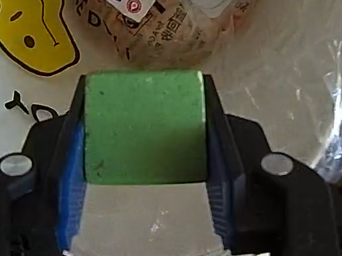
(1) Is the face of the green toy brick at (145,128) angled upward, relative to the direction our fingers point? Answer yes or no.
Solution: yes
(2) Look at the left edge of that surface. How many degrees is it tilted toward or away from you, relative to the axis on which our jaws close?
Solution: 2° away from me
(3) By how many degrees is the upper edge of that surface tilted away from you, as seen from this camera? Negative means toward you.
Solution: -3
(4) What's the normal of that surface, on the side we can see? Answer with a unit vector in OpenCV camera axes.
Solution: x=0.04, y=0.04, z=-1.00
